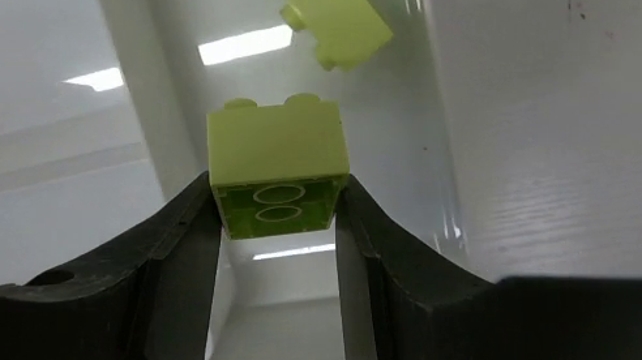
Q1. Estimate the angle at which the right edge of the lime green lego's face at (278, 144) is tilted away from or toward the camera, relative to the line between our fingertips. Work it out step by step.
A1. Normal (right, down, forward): (0.07, -0.34, -0.94)
Line between the fingertips: (1.00, 0.00, 0.04)
Result: 2 deg away

